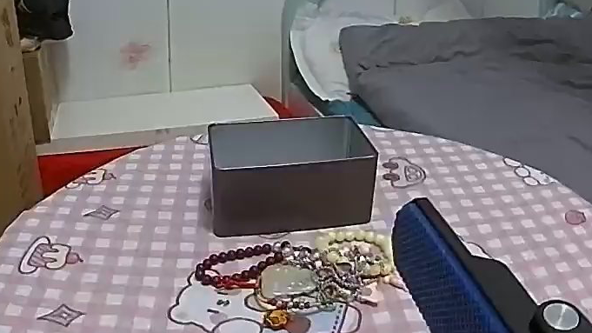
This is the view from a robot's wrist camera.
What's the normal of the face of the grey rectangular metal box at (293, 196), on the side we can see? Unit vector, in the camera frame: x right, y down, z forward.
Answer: [0.21, 0.45, -0.87]
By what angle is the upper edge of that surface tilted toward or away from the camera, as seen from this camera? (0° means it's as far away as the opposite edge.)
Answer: toward the camera by 30°
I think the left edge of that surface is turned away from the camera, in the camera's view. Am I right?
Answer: no
